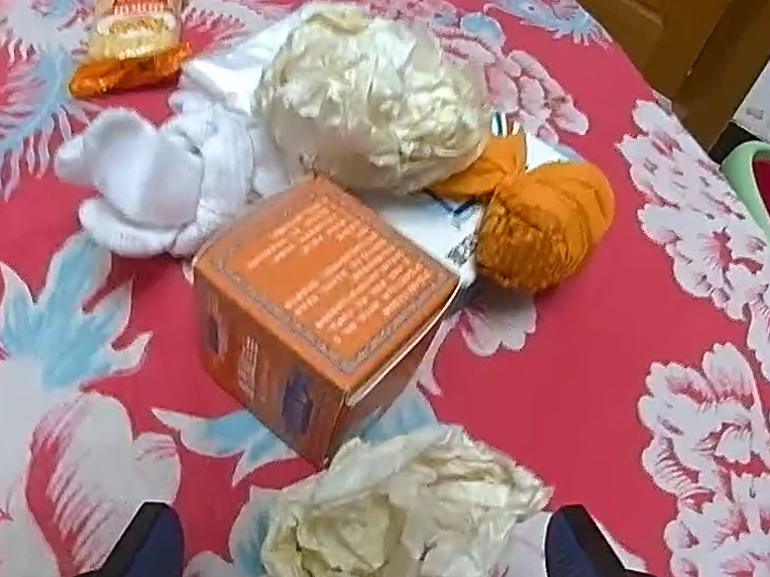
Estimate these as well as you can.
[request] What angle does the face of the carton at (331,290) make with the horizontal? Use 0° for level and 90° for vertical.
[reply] 1°.
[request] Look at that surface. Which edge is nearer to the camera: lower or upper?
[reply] The lower edge.
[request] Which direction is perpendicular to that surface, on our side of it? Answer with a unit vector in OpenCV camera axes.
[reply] x=0.21, y=-0.60, z=-0.77
